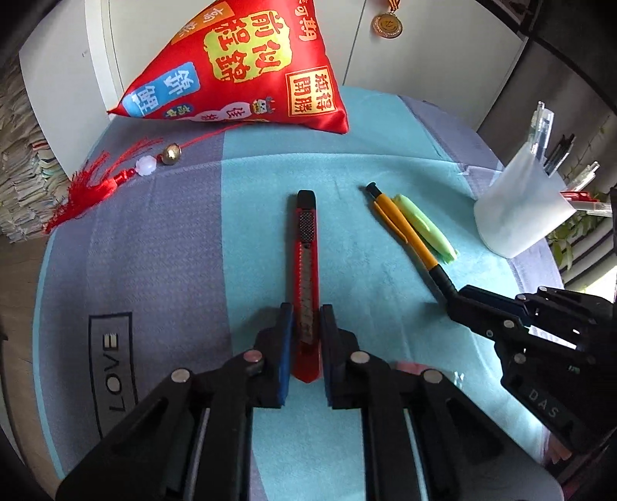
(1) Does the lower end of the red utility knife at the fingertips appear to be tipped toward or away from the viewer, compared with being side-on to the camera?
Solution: Toward.
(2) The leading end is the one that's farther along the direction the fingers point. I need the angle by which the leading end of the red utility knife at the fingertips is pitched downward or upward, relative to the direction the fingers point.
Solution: Up by 45 deg.
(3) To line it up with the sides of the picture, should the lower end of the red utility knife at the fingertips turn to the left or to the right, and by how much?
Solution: 0 deg.
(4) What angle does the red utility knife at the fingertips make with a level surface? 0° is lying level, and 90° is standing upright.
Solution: 2 deg.
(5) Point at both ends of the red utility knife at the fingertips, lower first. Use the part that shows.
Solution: (306, 382) and (306, 190)
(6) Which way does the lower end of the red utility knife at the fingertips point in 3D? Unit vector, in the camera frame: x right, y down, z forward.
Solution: [0.01, 0.87, -0.49]
